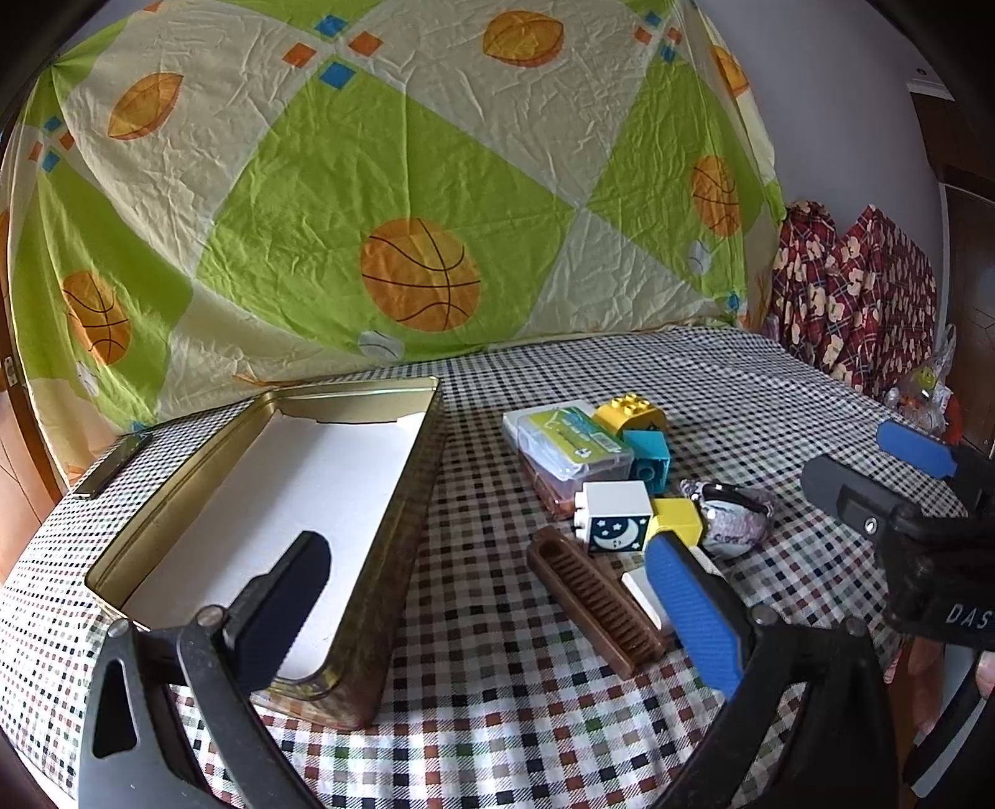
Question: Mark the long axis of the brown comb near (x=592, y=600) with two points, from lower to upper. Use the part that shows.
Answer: (x=650, y=665) and (x=535, y=532)

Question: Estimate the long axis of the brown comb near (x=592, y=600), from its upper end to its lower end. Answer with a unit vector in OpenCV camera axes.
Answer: [0.42, 0.34, -0.84]

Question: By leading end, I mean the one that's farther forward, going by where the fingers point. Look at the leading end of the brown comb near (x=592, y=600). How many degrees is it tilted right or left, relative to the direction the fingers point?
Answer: 23° left

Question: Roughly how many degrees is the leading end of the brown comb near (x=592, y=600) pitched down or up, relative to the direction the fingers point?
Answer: 9° up

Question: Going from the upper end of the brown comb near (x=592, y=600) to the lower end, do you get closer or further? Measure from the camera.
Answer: Closer

